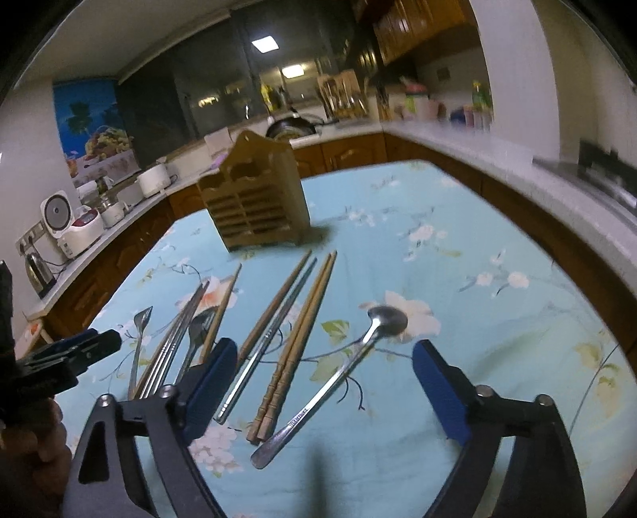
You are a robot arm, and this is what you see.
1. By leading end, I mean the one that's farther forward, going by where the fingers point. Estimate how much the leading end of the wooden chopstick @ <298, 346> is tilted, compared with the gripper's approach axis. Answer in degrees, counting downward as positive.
-25
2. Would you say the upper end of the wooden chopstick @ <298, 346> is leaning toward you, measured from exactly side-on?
Nope
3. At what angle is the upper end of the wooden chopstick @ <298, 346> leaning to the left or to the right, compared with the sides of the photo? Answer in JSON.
{"direction": "right", "degrees": 21}
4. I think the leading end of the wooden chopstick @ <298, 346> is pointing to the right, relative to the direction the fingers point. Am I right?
Yep
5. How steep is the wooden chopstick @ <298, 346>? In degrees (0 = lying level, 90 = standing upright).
1°
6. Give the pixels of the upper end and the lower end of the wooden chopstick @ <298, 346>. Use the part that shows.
<335, 251> and <261, 440>
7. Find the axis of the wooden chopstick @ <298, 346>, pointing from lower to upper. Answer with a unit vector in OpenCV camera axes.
x=0.27, y=-0.57, z=0.78
